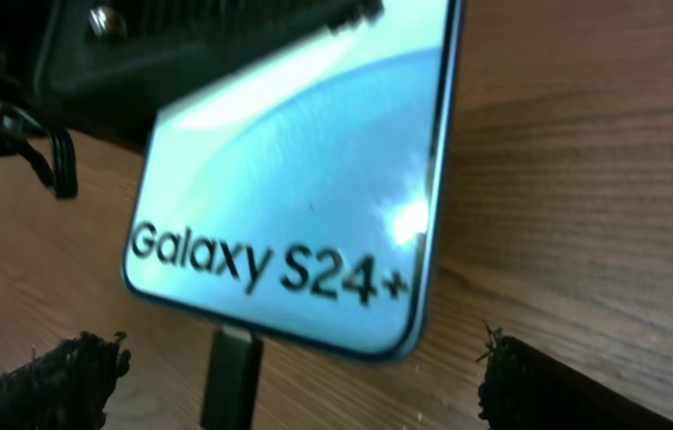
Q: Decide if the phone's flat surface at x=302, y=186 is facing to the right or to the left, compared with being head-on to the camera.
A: Left.
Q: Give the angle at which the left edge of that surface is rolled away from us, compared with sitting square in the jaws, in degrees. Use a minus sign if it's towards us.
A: 25
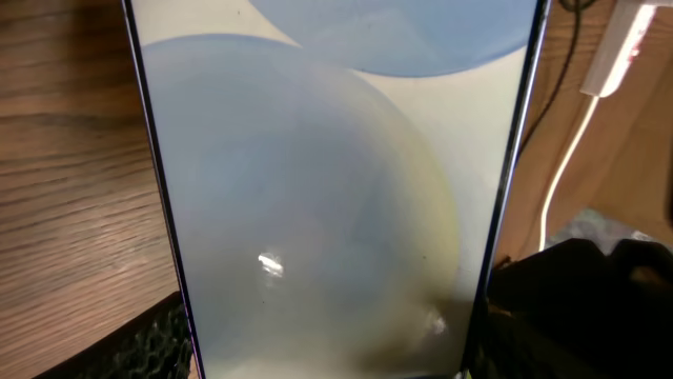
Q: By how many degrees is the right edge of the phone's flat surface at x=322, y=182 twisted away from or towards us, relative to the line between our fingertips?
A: 2 deg away.
